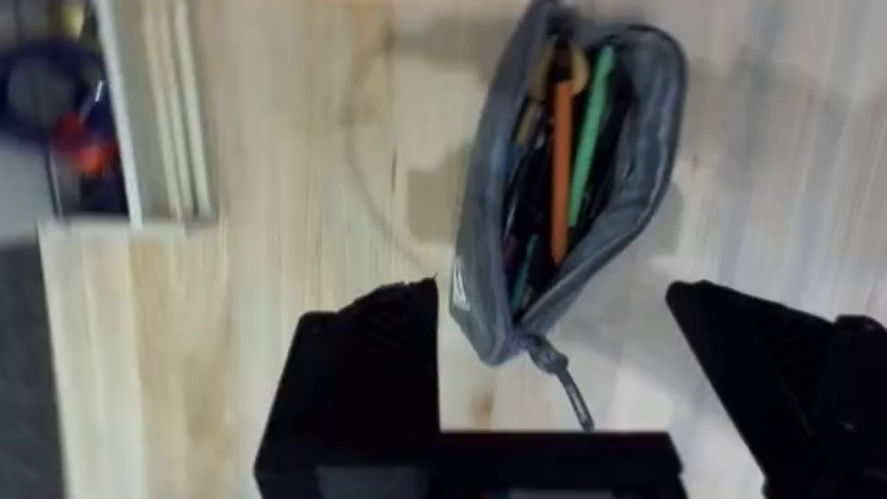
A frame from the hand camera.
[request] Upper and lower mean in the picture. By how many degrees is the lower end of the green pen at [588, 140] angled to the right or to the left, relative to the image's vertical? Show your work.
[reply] Ends: lower [570, 226]; upper [607, 46]
Result: 12 degrees left
